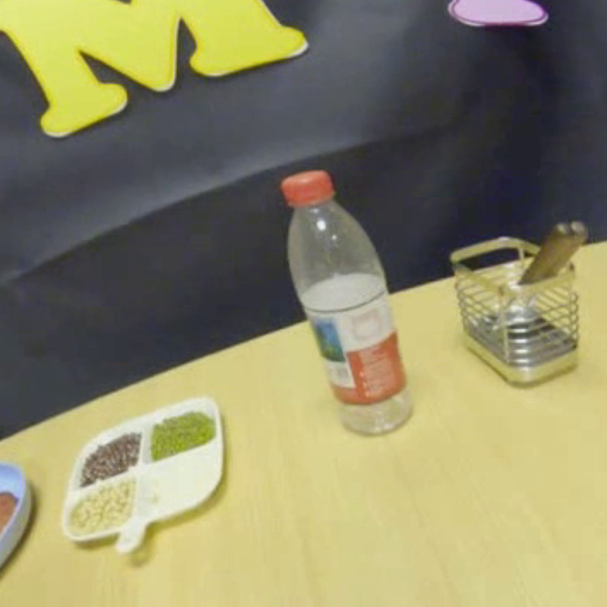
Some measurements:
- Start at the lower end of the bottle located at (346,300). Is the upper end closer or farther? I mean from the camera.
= Closer
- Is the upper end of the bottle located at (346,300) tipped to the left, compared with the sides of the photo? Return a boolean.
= True
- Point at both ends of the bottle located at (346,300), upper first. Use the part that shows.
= (306,171) and (378,432)
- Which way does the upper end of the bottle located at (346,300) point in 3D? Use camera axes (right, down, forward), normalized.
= (-0.24, -0.93, -0.29)
